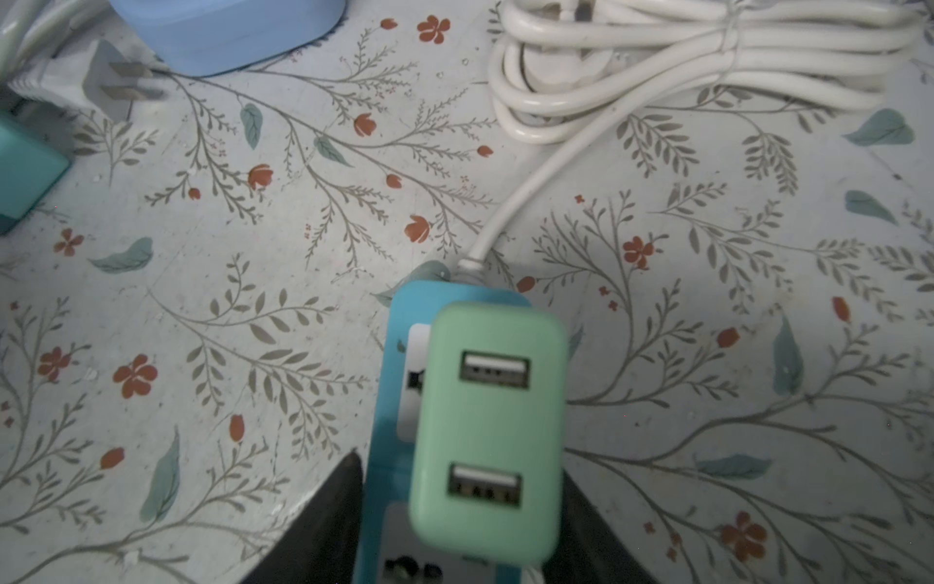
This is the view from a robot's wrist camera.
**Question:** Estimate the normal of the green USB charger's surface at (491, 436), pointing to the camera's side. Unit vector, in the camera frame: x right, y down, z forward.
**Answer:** x=0.01, y=-0.18, z=-0.98

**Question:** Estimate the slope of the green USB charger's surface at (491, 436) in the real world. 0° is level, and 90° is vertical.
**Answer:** 1°

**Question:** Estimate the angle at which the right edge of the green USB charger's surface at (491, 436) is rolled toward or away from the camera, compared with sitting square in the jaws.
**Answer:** toward by 3°

